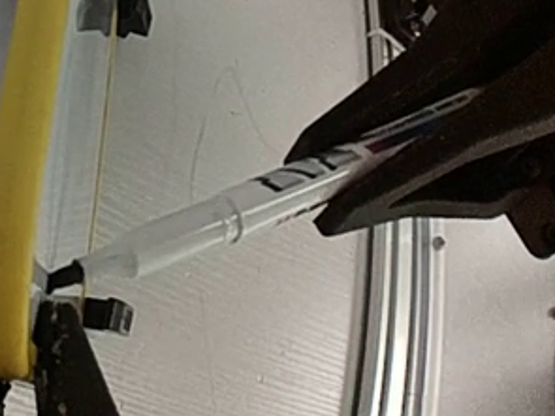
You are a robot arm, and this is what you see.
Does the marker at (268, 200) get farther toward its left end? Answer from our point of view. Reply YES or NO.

NO

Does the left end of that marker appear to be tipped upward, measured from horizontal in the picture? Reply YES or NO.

NO

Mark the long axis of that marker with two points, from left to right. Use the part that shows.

(48, 288) and (478, 90)

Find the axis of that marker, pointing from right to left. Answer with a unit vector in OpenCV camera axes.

[-0.79, 0.36, -0.50]

